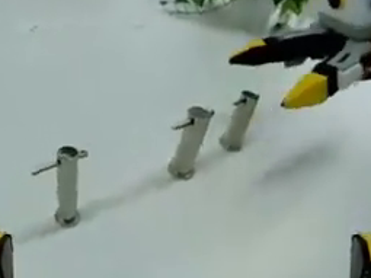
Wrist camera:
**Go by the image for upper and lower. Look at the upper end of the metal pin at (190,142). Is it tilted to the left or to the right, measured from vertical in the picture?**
Right

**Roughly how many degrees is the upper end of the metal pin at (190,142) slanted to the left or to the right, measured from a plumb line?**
1 deg left

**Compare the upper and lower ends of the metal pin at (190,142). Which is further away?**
Lower

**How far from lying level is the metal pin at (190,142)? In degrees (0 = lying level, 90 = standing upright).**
89 deg

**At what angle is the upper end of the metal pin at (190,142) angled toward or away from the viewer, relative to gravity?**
1 deg toward

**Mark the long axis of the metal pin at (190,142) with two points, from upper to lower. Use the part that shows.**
(201,107) and (178,177)

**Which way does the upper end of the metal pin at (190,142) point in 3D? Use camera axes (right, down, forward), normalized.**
x=0.25, y=-0.78, z=-0.57

